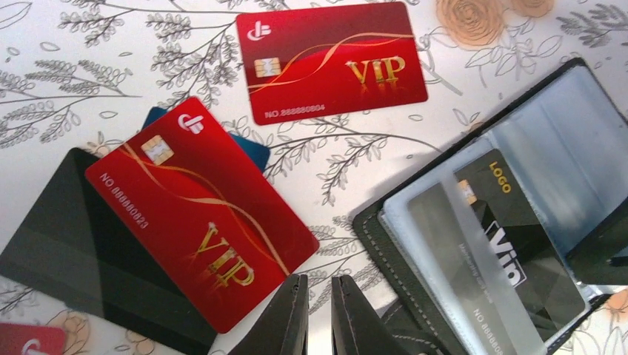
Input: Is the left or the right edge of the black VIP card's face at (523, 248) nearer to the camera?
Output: The left edge
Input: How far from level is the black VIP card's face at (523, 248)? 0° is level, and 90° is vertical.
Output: 2°
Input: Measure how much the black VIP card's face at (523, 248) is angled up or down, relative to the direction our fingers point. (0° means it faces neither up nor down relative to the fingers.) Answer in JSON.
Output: {"direction": "up", "degrees": 31}
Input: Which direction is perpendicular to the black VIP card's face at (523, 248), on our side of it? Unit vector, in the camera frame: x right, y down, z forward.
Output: x=0.17, y=-0.11, z=-0.98
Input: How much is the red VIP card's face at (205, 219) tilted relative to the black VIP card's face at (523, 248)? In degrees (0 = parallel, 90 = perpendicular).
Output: 2°
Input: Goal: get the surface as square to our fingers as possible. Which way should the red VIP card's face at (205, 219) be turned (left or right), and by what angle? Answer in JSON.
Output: {"turn": "left", "degrees": 13}
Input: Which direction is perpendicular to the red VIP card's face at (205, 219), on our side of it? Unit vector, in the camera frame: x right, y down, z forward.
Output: x=0.16, y=-0.14, z=-0.98
